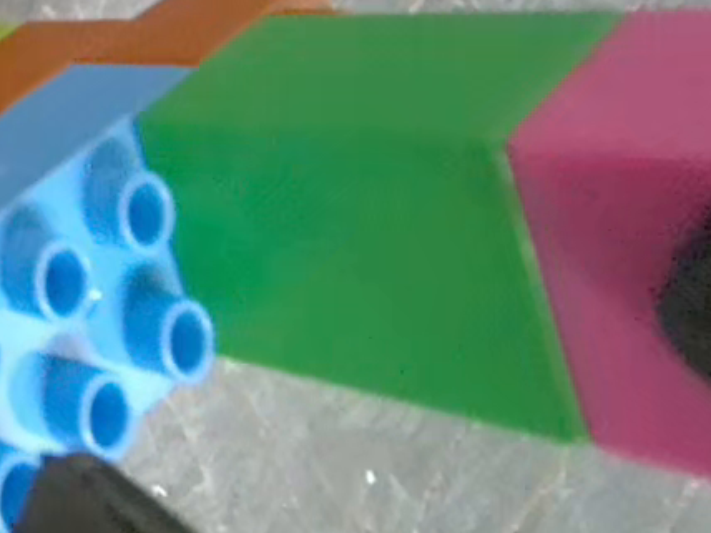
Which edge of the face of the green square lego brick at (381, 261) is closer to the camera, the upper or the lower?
upper

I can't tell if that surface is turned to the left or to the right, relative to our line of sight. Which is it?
left

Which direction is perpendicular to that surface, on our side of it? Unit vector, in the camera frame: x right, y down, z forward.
(-0.44, 0.47, -0.76)

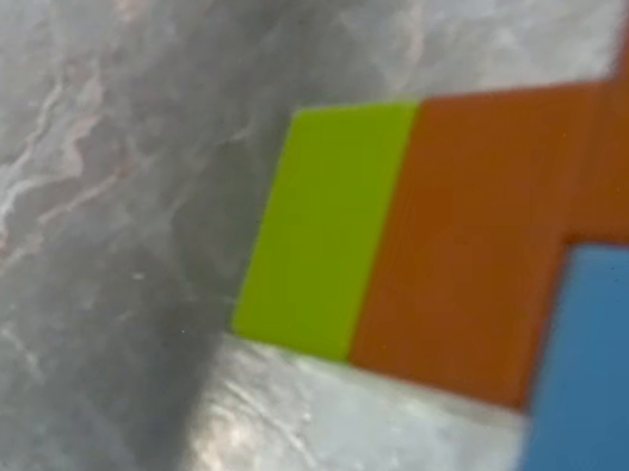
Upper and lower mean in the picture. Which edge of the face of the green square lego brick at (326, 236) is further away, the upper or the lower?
upper

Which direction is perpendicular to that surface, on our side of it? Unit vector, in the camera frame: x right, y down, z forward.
(-0.72, -0.27, -0.64)

